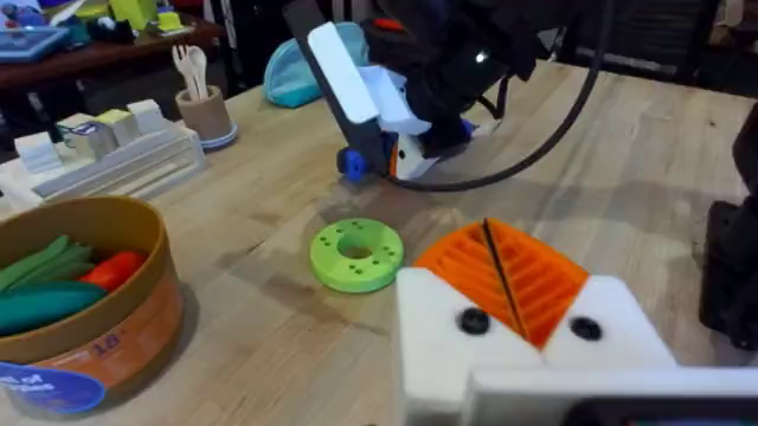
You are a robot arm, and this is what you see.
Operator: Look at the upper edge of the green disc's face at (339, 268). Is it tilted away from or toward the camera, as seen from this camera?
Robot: Away.
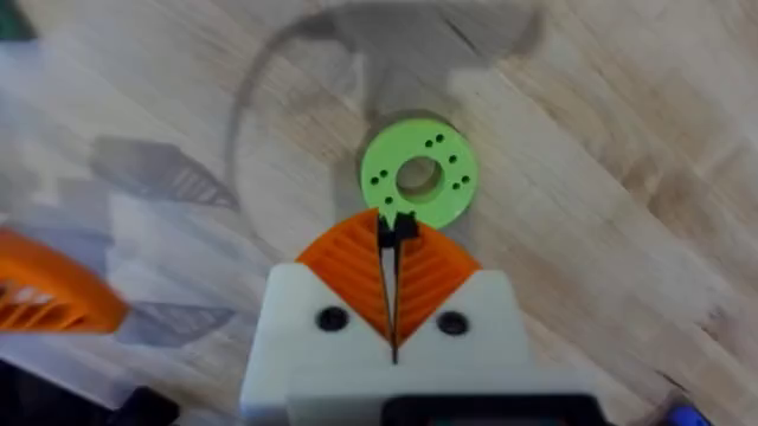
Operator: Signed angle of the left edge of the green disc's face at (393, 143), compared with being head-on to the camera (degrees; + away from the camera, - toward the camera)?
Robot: -6
